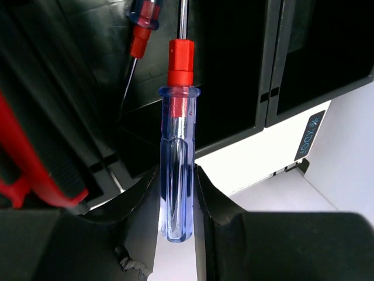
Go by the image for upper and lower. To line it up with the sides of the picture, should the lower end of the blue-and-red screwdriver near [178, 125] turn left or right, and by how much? turn it 3° right
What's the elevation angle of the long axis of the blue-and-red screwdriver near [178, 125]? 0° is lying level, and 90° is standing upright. 29°
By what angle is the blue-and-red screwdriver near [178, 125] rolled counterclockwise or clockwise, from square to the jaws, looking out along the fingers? 3° clockwise
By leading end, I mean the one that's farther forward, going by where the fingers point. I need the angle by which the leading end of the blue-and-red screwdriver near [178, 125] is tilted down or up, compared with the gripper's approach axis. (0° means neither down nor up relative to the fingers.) 50° up
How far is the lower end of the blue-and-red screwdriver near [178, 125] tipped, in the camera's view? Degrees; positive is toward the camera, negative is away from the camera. -8
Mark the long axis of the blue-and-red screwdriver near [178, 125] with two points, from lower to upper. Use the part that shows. [173, 242] and [184, 0]
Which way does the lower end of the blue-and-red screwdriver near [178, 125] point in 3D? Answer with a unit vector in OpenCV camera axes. x=-0.05, y=0.98, z=0.17
